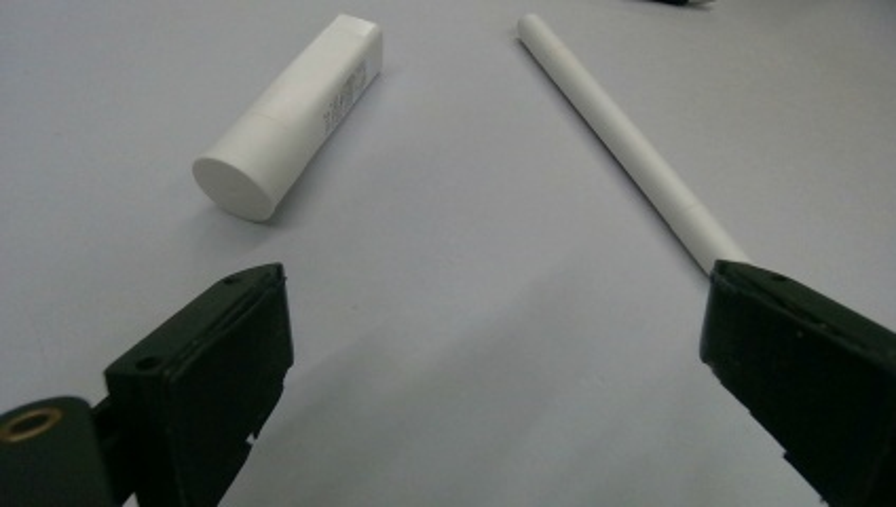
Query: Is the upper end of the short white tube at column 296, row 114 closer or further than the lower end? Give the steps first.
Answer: Ends: upper column 377, row 24; lower column 217, row 205
Axis, lower to upper (right, down, forward): x=0.32, y=-0.75, z=0.58
Result: further
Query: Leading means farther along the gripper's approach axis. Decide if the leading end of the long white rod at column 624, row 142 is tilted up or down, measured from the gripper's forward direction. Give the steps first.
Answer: Ends: upper column 520, row 18; lower column 732, row 271
Axis, lower to upper (right, down, forward): x=-0.39, y=-0.79, z=0.46
Fingers: x=0.00, y=-0.30, z=0.95
Result: up
